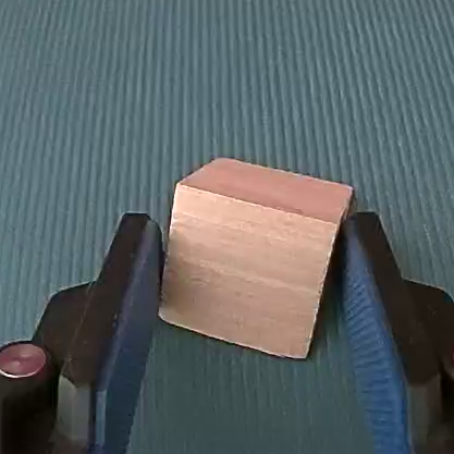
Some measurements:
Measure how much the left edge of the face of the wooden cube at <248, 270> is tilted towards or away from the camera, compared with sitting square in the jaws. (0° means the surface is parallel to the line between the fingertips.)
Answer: 17 degrees away
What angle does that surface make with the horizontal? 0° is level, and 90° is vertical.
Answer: 42 degrees
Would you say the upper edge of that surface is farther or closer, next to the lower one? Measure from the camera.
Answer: closer
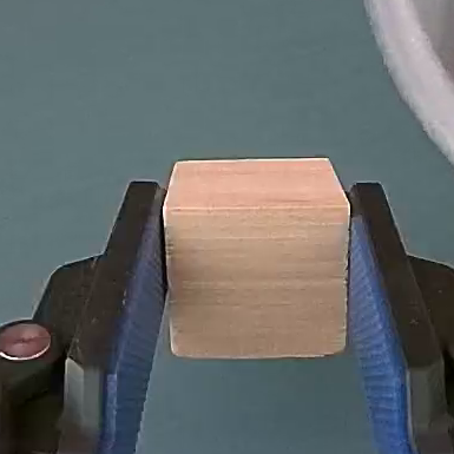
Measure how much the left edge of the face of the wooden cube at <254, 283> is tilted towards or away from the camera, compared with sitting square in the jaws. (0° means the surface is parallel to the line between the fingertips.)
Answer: 1 degree towards
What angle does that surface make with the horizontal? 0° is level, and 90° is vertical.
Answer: 61 degrees
